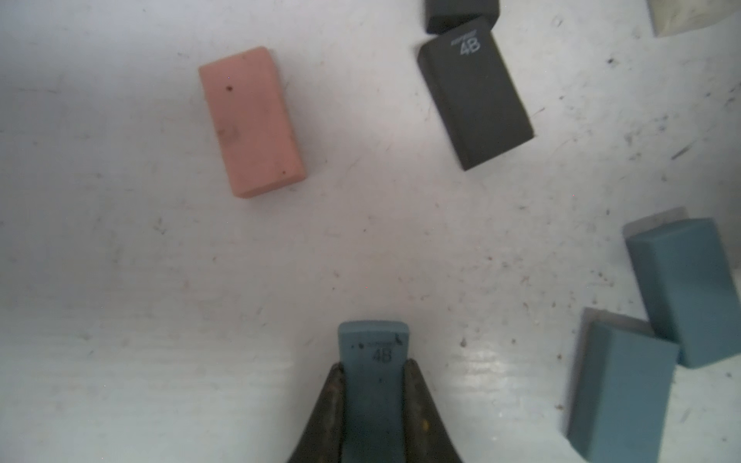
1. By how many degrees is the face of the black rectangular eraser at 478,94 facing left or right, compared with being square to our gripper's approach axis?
2° left
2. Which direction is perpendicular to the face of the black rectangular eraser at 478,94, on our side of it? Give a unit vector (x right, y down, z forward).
(-0.03, 0.02, -1.00)
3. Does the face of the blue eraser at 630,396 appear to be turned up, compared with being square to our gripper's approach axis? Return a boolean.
True
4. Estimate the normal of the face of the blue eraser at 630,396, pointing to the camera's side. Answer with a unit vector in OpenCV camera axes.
(0.05, 0.02, -1.00)
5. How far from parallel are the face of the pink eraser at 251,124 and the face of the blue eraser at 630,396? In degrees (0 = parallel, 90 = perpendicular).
3°
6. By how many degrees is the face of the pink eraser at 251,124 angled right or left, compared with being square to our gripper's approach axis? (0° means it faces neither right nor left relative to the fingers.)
1° left
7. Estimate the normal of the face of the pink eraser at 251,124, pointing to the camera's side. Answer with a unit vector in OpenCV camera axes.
(-0.01, 0.00, -1.00)
